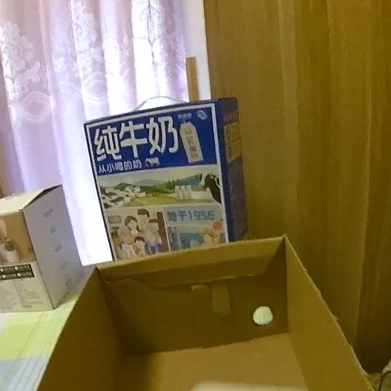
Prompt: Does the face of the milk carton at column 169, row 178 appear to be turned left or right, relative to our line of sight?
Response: left

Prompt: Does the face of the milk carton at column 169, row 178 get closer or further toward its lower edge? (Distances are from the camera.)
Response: further

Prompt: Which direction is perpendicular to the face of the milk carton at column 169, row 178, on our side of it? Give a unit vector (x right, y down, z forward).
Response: (-0.36, 0.28, -0.89)

